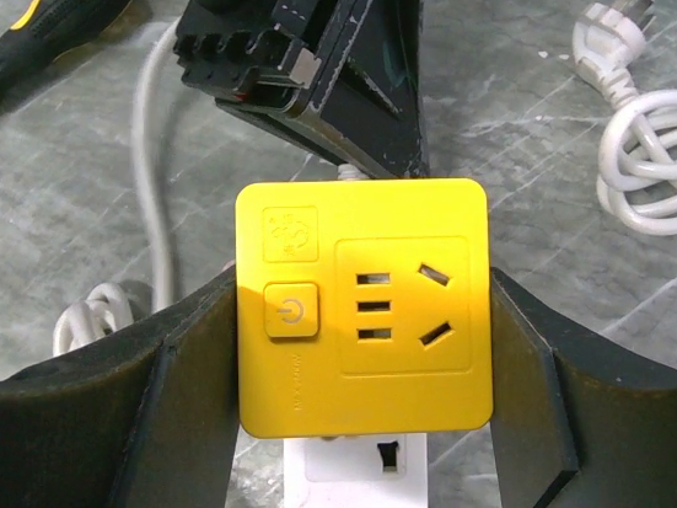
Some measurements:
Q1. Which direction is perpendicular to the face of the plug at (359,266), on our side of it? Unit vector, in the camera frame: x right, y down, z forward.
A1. [-0.08, 0.10, -0.99]

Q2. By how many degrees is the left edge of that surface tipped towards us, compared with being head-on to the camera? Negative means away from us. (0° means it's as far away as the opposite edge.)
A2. -2

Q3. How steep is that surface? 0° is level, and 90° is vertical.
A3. 16 degrees.

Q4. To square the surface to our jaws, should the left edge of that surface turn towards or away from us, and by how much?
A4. Turn it away from us by 2 degrees.

